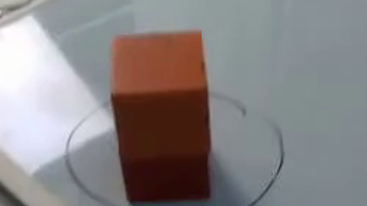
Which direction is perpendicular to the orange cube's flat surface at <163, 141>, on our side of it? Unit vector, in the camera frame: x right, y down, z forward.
[0.06, 0.73, -0.68]

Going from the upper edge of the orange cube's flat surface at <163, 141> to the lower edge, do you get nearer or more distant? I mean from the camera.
more distant

